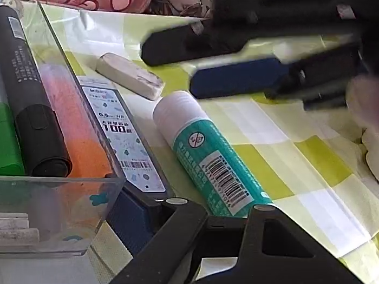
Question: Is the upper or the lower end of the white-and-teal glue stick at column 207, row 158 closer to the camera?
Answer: The lower end.

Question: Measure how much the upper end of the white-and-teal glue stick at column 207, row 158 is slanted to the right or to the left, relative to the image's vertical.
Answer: 34 degrees to the left.

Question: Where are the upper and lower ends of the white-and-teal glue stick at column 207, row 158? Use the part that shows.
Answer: column 163, row 96 and column 247, row 222

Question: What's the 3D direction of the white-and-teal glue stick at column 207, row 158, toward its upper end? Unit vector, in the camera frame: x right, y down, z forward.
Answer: x=-0.48, y=-0.69, z=0.54

